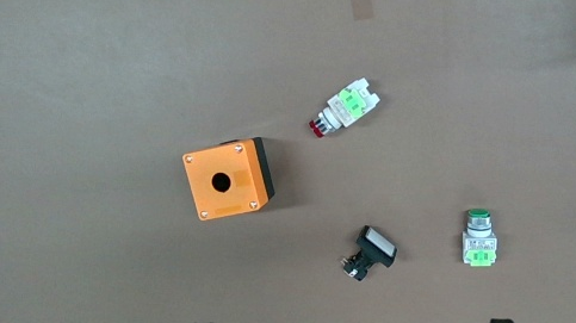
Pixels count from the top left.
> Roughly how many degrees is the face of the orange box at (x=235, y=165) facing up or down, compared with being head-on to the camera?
Down by 10 degrees
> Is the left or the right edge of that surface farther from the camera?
Left
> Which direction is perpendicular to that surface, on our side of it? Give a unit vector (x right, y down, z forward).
(-0.25, 0.16, -0.96)
